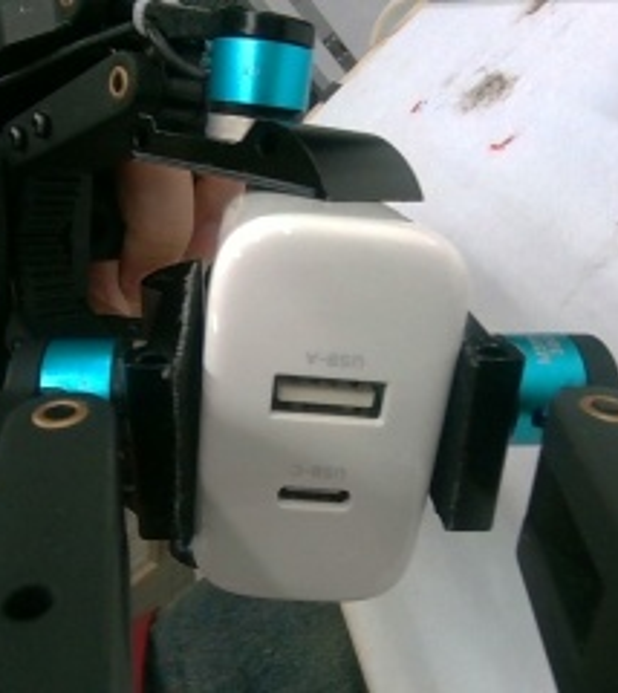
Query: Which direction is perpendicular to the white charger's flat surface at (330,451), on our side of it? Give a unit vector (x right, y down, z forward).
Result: x=0.13, y=0.34, z=-0.93
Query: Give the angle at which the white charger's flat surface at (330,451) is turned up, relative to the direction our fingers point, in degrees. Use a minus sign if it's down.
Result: -2
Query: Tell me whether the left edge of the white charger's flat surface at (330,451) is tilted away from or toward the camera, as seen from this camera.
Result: toward
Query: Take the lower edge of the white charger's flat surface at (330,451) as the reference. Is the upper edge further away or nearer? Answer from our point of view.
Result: nearer
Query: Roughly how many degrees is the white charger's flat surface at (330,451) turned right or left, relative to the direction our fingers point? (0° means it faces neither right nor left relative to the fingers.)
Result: 2° right
